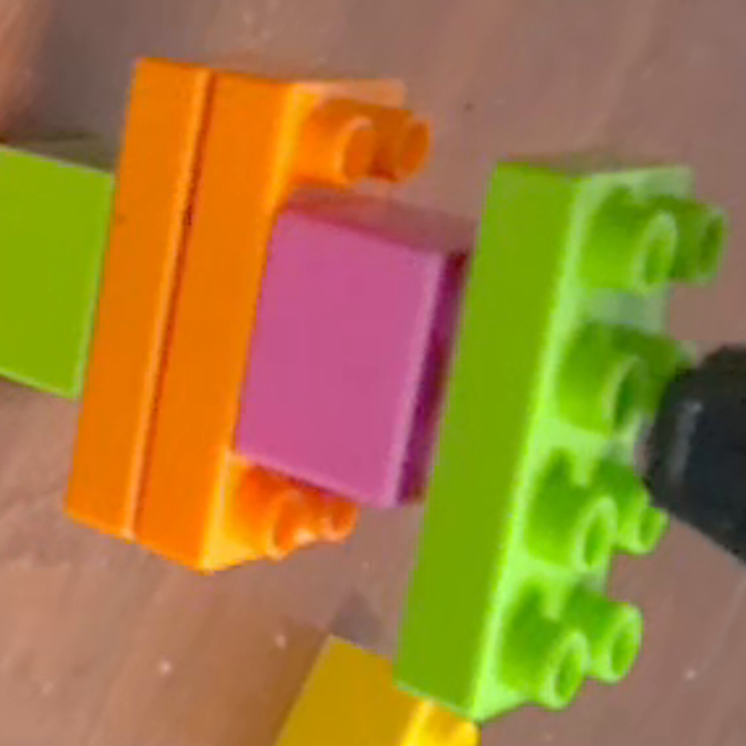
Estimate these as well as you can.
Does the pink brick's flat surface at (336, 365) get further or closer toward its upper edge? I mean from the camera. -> Closer.
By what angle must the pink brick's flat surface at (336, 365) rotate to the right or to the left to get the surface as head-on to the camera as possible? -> Turn it 7° right.
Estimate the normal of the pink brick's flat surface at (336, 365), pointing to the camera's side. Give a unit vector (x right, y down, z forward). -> x=-0.10, y=0.19, z=-0.98
